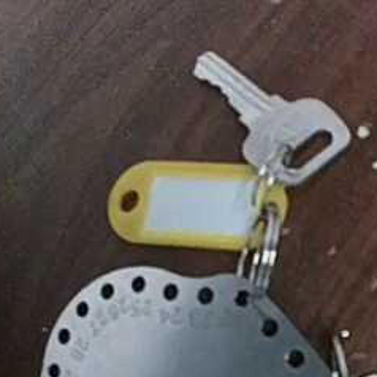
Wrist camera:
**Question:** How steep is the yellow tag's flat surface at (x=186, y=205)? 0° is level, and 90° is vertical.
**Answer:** 2 degrees.

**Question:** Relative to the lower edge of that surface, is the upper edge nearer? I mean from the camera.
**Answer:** Nope.

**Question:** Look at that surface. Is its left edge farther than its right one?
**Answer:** Yep.

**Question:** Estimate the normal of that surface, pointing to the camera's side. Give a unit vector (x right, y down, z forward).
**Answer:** (-0.37, -0.32, -0.87)

